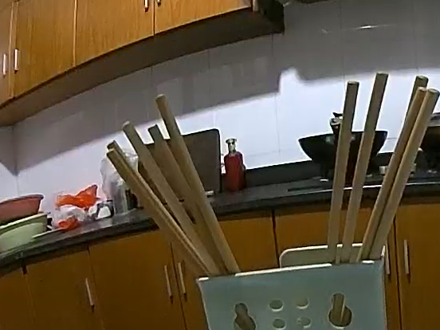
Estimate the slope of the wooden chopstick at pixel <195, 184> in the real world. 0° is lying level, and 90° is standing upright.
73°
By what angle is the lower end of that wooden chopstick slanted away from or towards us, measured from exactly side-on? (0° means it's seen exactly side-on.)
5° away from us
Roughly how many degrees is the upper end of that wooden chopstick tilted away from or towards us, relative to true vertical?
5° towards us
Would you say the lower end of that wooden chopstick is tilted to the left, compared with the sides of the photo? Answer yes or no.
no
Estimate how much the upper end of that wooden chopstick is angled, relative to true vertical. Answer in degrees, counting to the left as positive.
16
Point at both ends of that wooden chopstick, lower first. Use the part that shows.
<234, 273> and <159, 94>
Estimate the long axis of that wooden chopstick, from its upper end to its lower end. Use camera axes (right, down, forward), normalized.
x=0.39, y=0.92, z=0.07
